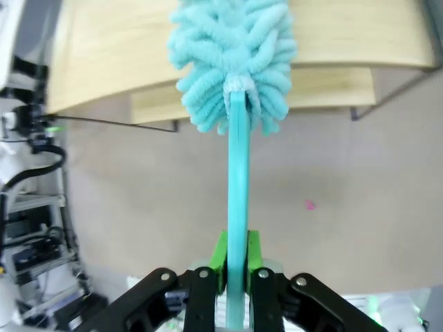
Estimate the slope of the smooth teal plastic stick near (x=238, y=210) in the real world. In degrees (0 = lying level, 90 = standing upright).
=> 10°.
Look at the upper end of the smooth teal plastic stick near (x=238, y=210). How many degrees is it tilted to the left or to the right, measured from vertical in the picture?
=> 2° right.
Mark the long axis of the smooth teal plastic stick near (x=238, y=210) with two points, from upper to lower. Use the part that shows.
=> (x=240, y=92) and (x=233, y=328)
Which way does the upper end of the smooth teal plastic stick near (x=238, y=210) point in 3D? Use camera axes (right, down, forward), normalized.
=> (0.03, -1.00, 0.09)
